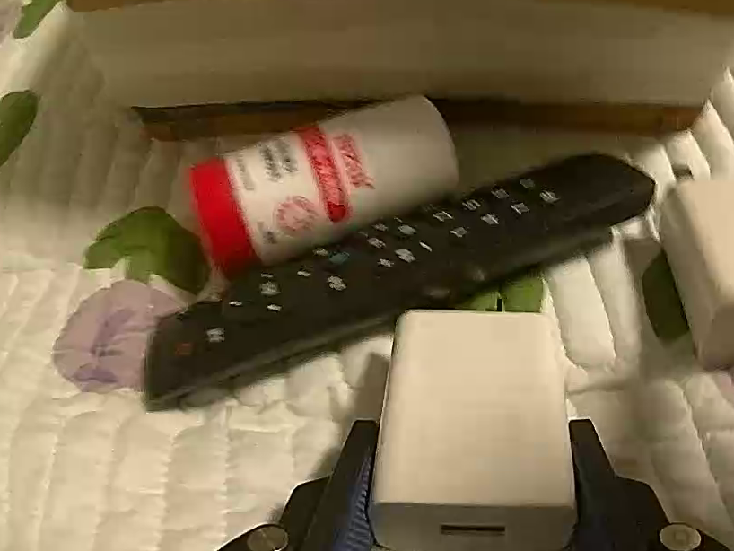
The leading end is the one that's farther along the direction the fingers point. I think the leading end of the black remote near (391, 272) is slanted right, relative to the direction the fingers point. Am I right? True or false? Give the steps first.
Ends: right (649, 172); left (137, 379)
Axis, left to right (right, down, forward): [0.92, -0.37, 0.10]
Fingers: [0.17, -0.23, 0.96]
Result: true
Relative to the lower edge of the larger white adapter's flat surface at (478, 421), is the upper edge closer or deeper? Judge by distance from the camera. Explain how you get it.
Normal (right, down, forward): [-0.11, -0.78, -0.61]
Result: deeper
